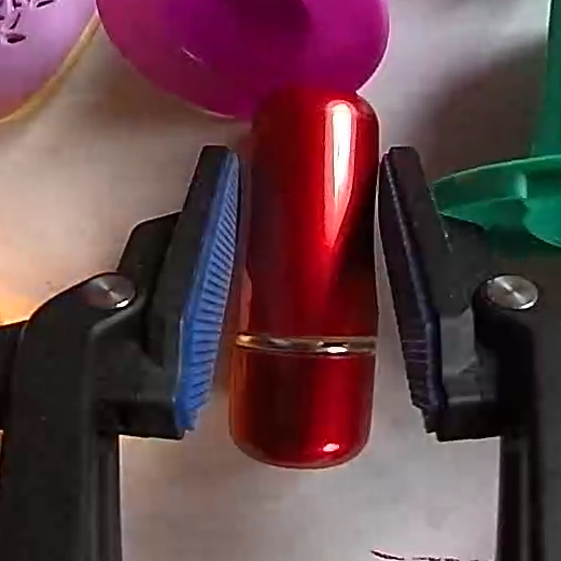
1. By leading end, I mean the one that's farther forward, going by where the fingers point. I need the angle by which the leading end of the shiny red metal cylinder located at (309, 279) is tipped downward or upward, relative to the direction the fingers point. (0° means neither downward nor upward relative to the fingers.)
48 deg up
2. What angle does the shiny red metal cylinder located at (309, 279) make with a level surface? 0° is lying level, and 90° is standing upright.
1 deg
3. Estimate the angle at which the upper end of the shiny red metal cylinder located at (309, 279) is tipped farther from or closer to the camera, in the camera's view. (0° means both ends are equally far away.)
2 deg farther
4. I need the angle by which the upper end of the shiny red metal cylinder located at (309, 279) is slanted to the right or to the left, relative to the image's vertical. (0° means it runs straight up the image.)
4 deg right
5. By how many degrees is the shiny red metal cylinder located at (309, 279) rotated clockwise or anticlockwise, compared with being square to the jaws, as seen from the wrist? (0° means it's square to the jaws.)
5 deg clockwise
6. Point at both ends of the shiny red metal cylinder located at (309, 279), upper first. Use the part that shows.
(322, 87) and (296, 468)
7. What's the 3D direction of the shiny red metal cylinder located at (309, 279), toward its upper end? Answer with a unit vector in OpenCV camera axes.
(0.07, -1.00, 0.03)
